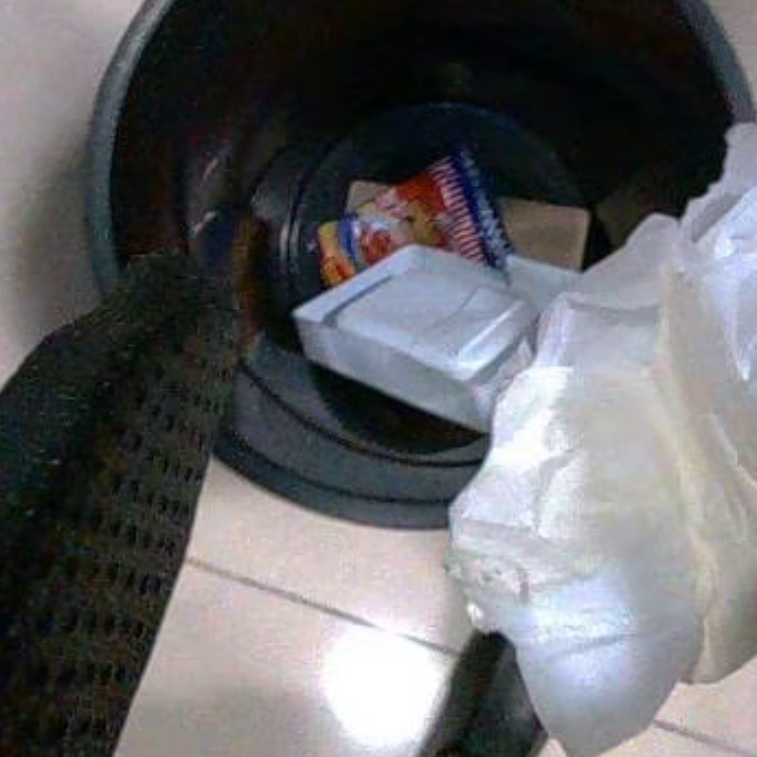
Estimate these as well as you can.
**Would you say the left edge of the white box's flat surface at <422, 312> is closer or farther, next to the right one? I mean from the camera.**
farther

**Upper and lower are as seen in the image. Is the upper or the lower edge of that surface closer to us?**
lower

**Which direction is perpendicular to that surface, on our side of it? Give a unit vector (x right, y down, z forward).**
[-0.22, -0.82, -0.53]

